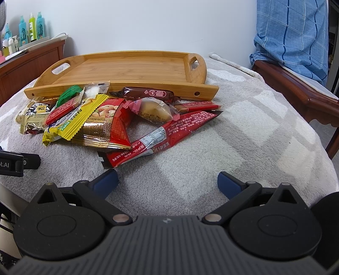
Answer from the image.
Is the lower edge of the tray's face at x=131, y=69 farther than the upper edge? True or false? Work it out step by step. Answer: Normal (right, down, forward): x=0.05, y=-0.74, z=-0.67
Result: false
